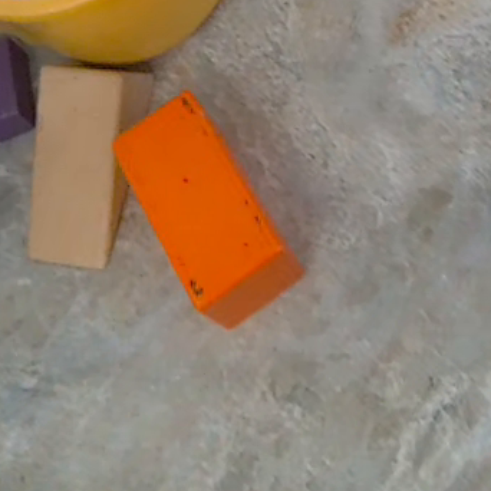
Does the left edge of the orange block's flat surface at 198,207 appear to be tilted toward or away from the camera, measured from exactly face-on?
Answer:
Away
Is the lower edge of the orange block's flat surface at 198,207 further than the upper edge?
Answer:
No
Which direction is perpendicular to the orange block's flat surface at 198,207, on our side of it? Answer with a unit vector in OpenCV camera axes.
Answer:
(-0.30, -0.18, -0.94)
